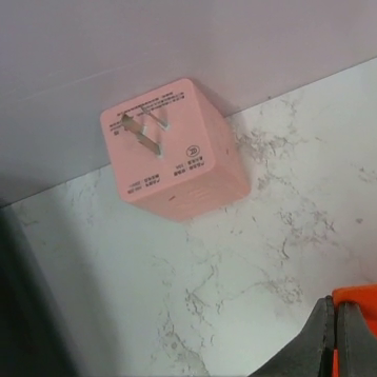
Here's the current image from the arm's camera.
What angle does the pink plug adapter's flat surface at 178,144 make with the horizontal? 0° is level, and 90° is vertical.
1 degree
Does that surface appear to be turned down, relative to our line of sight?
no
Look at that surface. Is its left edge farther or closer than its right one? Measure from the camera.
farther
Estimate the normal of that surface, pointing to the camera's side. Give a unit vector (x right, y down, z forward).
[-0.41, -0.22, -0.88]
